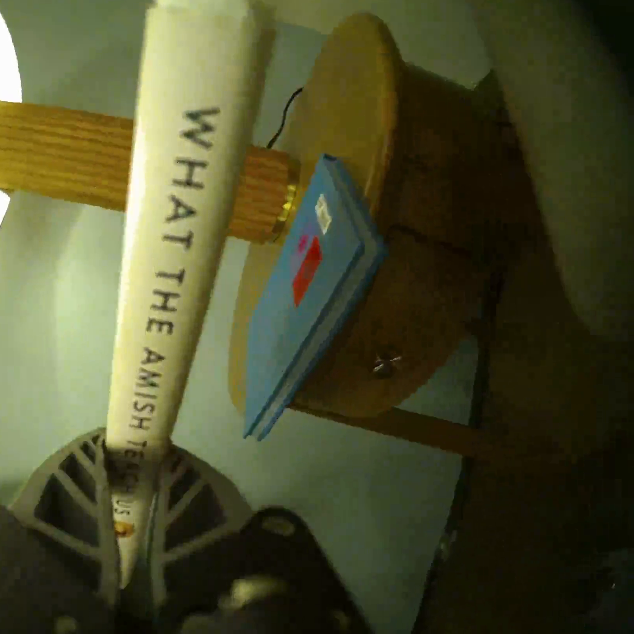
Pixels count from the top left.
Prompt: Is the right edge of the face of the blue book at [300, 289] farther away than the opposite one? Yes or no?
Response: No

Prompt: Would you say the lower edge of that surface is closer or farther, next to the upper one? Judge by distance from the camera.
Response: Closer

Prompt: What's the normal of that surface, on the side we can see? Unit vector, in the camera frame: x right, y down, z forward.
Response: x=-0.90, y=-0.25, z=-0.35

